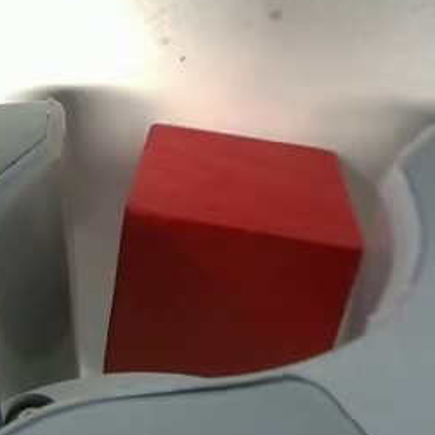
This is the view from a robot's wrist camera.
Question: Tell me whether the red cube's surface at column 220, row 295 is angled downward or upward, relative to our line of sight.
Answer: Down.

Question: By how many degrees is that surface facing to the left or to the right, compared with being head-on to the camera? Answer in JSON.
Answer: {"direction": "none", "degrees": 0}

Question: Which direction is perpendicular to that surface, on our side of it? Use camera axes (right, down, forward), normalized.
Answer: x=0.00, y=0.42, z=-0.91

